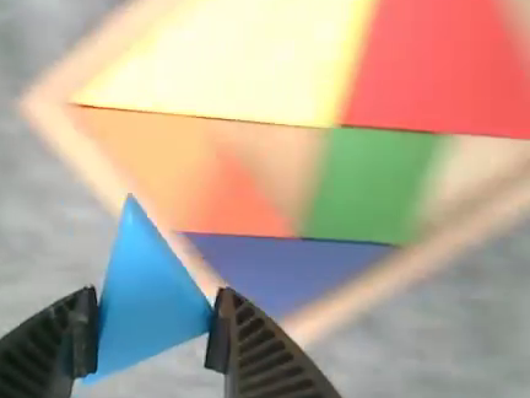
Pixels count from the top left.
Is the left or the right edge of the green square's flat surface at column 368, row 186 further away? right
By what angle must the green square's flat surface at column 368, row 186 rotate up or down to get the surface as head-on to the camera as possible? turn it up by 23°
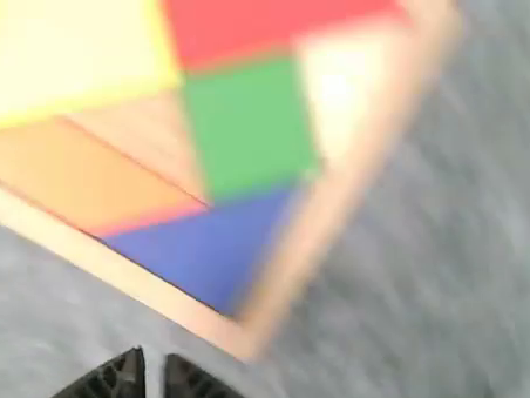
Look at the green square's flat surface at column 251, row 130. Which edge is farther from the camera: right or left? right
